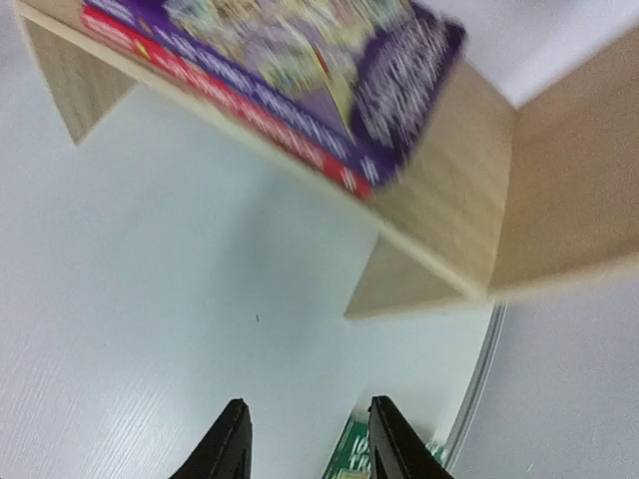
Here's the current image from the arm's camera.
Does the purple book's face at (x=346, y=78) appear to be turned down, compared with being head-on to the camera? No
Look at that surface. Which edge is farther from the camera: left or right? Right
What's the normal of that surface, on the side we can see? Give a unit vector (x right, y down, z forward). x=0.26, y=-0.14, z=-0.95
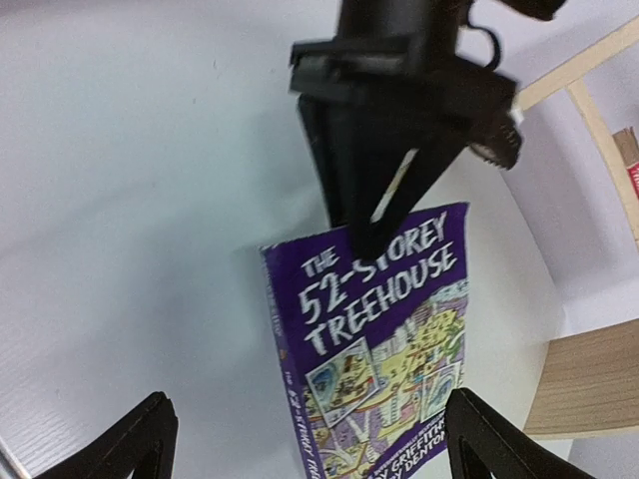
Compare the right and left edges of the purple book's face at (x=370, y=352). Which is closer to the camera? Left
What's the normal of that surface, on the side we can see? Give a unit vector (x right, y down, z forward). x=0.53, y=0.06, z=-0.85
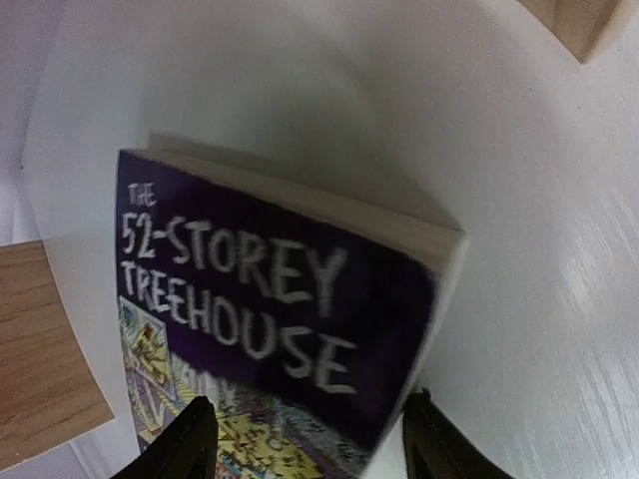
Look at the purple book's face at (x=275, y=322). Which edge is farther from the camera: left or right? Left
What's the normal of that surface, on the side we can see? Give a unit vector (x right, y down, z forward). x=-0.52, y=0.16, z=-0.84
